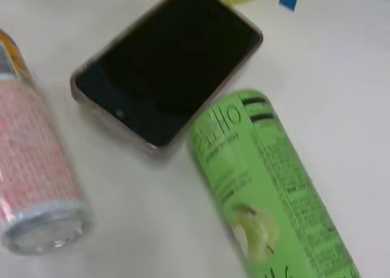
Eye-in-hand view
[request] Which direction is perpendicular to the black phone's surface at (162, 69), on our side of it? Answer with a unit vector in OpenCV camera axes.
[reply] [0.29, -0.58, -0.76]
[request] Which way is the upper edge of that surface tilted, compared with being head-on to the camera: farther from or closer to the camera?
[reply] farther from the camera
